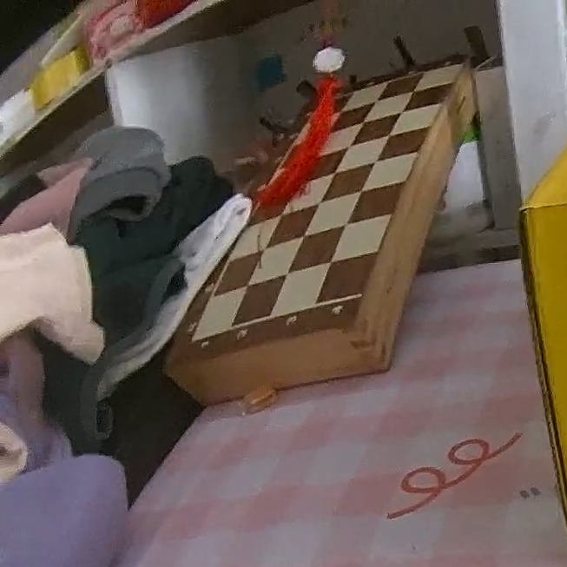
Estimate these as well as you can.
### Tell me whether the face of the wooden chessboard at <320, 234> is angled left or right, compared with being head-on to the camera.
left

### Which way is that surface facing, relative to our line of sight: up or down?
up

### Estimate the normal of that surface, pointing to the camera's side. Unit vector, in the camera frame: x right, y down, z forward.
(-0.52, -0.65, -0.56)

